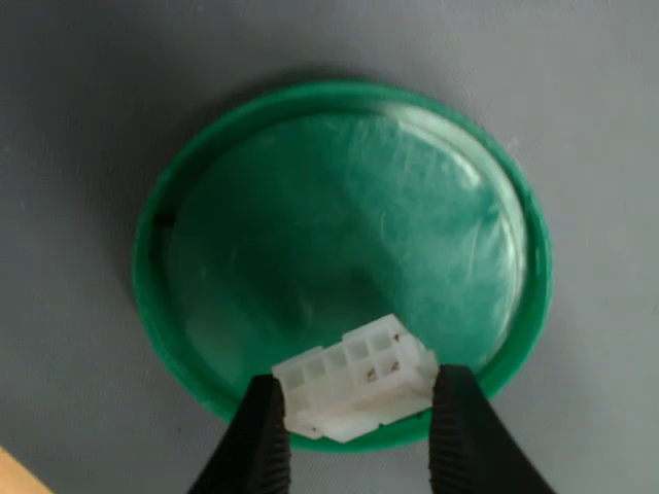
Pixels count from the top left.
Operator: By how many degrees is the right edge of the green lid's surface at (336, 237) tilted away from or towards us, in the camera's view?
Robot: 1° away from us.
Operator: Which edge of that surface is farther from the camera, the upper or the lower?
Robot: The lower edge.
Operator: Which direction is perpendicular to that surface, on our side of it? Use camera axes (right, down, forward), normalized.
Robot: x=0.00, y=0.42, z=-0.91
